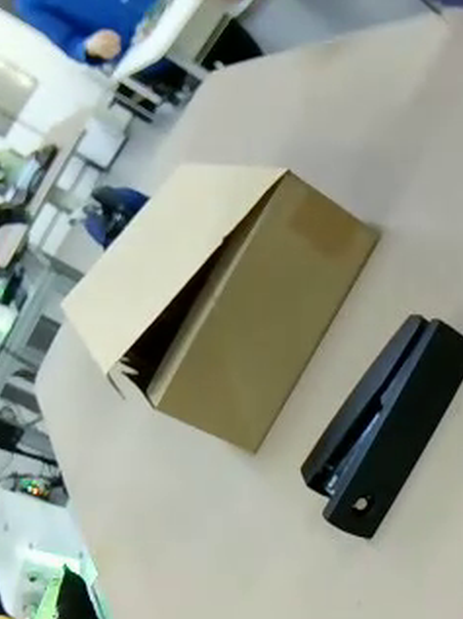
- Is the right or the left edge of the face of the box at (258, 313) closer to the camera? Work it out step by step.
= Normal (right, down, forward): x=0.34, y=0.21, z=-0.92
Result: Left
